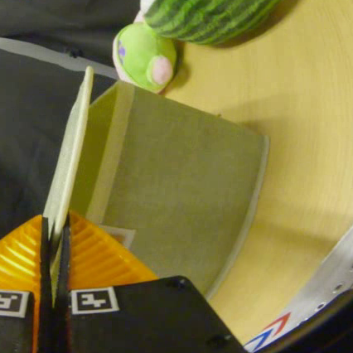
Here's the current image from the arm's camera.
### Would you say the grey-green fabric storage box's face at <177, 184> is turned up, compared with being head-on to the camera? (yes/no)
no

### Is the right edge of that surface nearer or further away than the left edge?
further away

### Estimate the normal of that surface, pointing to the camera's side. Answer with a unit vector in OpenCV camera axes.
[0.65, 0.15, -0.74]

